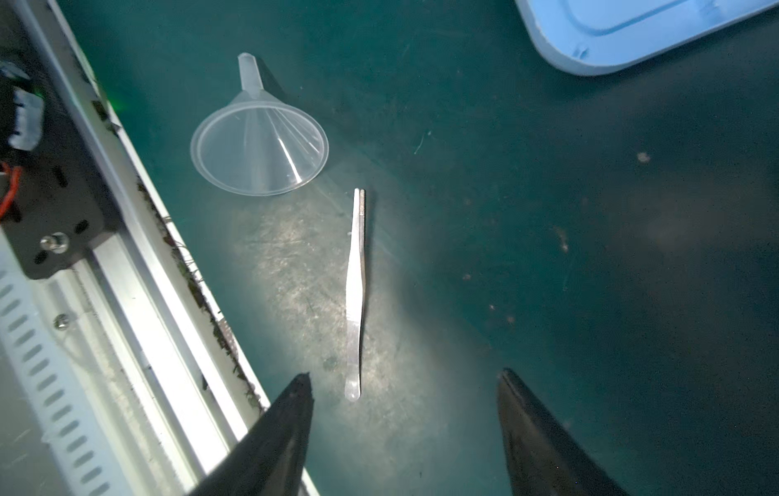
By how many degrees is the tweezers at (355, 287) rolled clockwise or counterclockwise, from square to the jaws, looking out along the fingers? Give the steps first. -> Ends: upper (359, 188); lower (351, 401)
Axis, lower to upper (right, down, forward): [0.04, -1.00, -0.06]
Fingers: [0.02, -0.51, 0.86]
Result: clockwise by 3°
